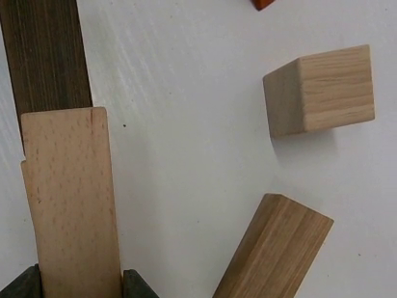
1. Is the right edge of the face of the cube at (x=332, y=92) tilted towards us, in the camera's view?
no
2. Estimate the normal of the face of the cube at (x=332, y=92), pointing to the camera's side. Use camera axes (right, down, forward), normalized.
(0.28, -0.06, -0.96)
